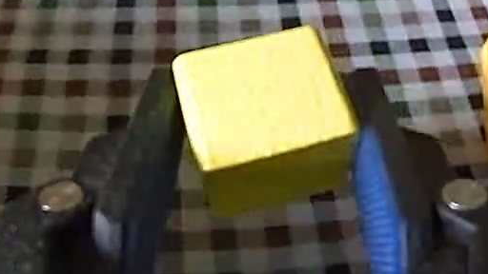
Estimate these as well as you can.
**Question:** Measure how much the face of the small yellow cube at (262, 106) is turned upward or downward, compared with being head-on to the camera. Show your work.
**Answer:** Normal (right, down, forward): (-0.07, -0.40, -0.91)
Result: upward by 27 degrees

